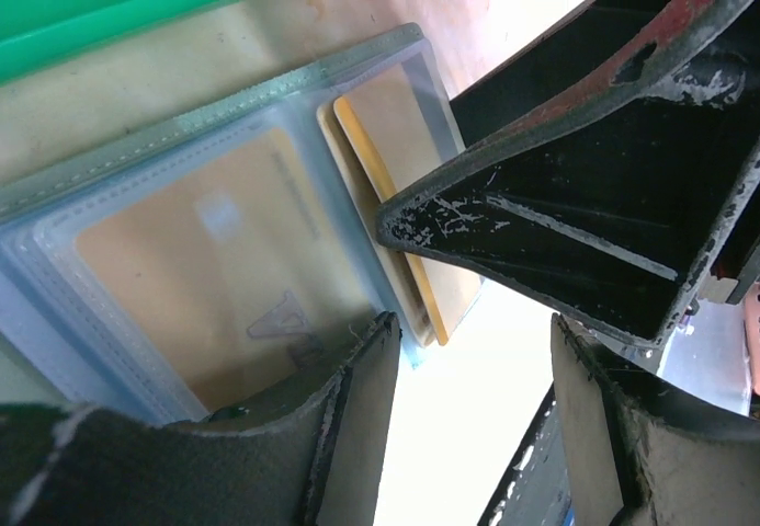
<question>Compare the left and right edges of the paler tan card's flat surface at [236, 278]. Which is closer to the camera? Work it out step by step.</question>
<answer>Normal (right, down, forward): (0.66, 0.05, -0.75)
Result: Left</answer>
